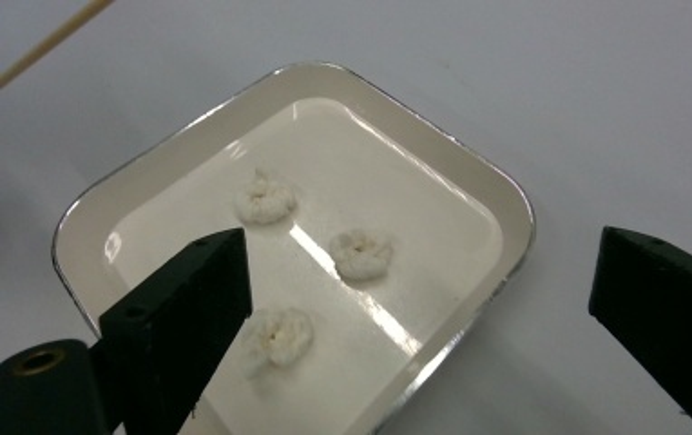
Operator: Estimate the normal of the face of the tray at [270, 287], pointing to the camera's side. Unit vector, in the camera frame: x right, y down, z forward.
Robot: [-0.12, -0.52, -0.85]
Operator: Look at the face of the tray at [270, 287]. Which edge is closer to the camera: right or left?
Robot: Right
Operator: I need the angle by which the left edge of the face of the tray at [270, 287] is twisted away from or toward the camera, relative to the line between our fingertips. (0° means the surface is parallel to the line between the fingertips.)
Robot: Away by 3°
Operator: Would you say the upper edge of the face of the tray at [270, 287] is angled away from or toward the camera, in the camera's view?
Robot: Away
